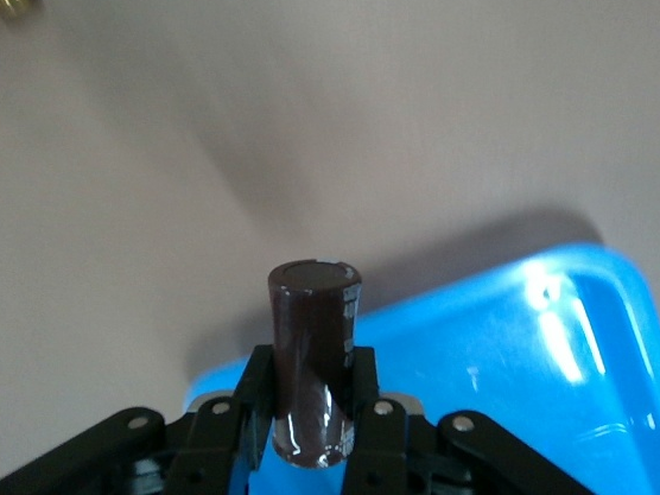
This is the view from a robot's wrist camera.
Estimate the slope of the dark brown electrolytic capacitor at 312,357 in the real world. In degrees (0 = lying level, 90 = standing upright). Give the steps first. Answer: Ends: lower 312,467; upper 313,260
Axis, upper to lower (right, down, forward): x=-0.02, y=0.96, z=0.28
Up: x=-0.13, y=0.34, z=-0.93
Result: 4°
